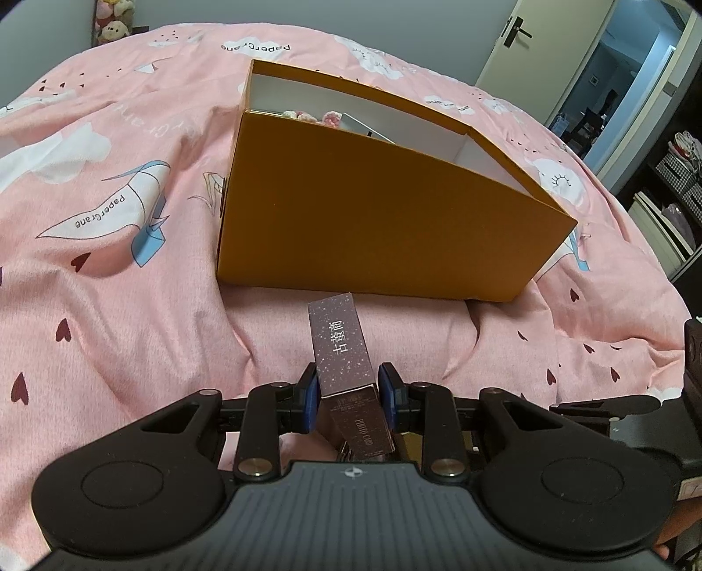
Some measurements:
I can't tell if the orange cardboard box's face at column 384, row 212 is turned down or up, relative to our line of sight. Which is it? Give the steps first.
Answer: Normal (right, down, forward): x=0.23, y=0.73, z=-0.65
Result: down
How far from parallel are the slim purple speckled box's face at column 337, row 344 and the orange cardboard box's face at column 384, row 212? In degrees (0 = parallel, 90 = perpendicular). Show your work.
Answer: Normal (right, down, forward): x=-0.17, y=-0.75, z=-0.64
Other normal: x=0.23, y=0.73, z=-0.65
Result: 80°
